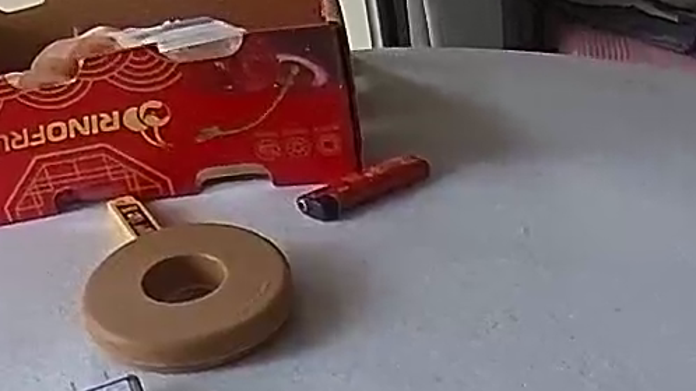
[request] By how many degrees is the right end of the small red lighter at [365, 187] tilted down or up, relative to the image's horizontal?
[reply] up by 23°
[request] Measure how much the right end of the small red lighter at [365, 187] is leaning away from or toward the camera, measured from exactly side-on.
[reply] away from the camera by 39°
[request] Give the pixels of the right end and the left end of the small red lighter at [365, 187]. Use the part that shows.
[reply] [427, 161] and [302, 214]
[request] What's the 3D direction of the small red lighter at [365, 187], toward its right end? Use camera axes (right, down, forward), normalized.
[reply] [0.72, -0.34, 0.61]
